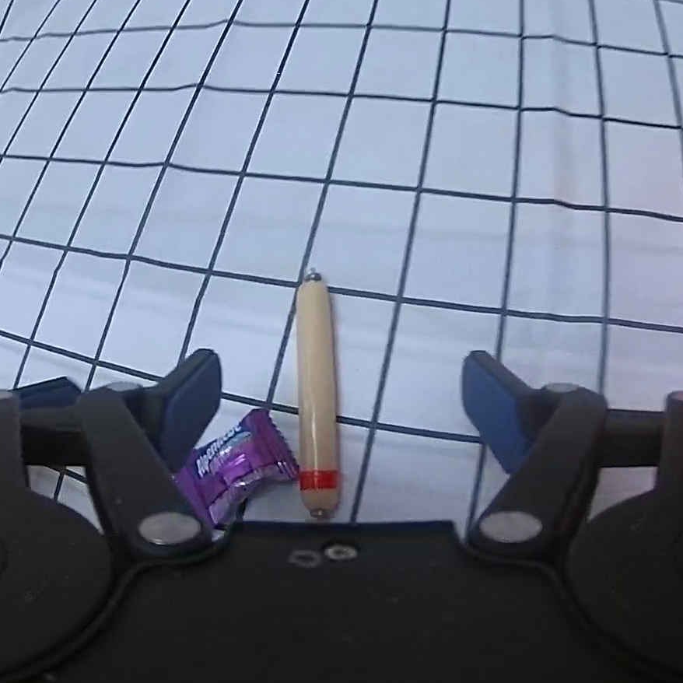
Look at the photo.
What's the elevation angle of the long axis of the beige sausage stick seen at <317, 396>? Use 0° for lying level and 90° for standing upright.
3°

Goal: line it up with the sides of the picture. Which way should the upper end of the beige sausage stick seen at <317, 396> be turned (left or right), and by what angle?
turn it right by 2°

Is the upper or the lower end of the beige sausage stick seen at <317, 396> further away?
upper

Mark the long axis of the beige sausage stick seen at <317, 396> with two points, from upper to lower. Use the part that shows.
<314, 271> and <322, 520>

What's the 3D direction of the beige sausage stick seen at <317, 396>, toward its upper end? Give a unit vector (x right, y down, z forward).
x=-0.04, y=-0.93, z=0.35

